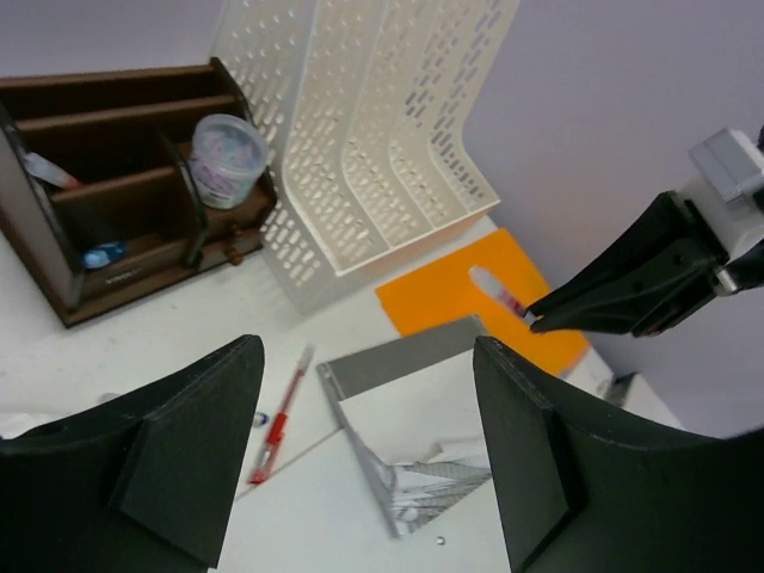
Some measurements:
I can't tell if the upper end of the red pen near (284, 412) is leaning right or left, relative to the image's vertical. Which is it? Right
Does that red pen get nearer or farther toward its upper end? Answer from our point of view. Farther
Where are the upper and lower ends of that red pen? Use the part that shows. (310, 344) and (255, 485)
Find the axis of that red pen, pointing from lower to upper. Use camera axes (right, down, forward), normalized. [0.21, -0.71, 0.67]
